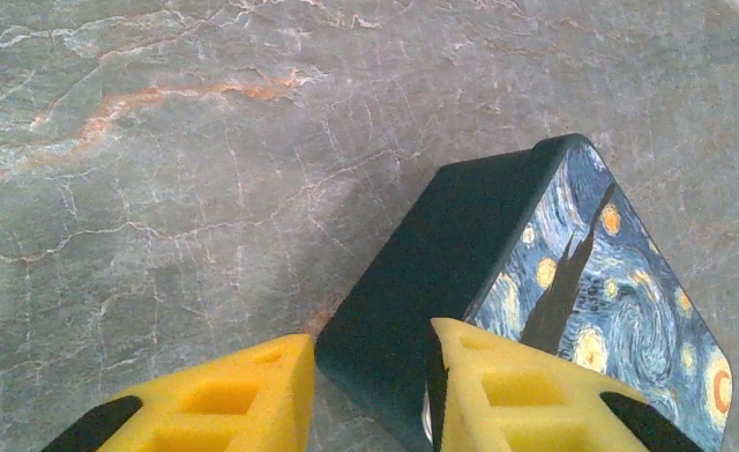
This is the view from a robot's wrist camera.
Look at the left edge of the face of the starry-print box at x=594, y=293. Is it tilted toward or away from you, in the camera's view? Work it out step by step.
Normal (right, down, forward): [0.54, -0.01, -0.84]
Result: Toward

